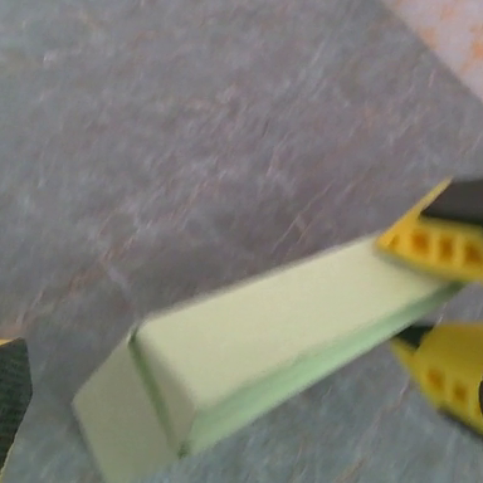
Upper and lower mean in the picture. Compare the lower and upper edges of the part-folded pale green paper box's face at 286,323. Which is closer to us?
Lower
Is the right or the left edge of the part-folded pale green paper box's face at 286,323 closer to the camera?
Left
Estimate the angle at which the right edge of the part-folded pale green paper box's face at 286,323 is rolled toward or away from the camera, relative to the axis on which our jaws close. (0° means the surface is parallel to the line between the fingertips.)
14 deg away
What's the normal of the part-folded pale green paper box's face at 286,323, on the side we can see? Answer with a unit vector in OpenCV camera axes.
(0.21, -0.79, -0.58)
